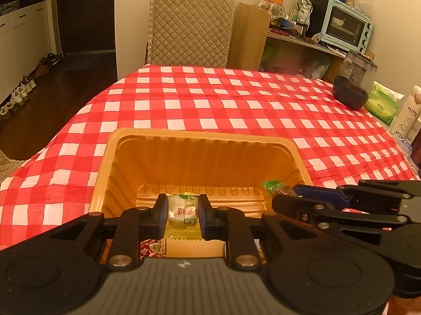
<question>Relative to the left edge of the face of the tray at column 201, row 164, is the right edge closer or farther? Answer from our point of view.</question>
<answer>Farther</answer>
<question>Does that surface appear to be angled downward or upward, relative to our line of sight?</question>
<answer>Downward</answer>
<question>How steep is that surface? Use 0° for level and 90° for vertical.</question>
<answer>77 degrees</answer>
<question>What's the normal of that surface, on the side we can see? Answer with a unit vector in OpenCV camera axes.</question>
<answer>(0.15, 0.54, -0.83)</answer>
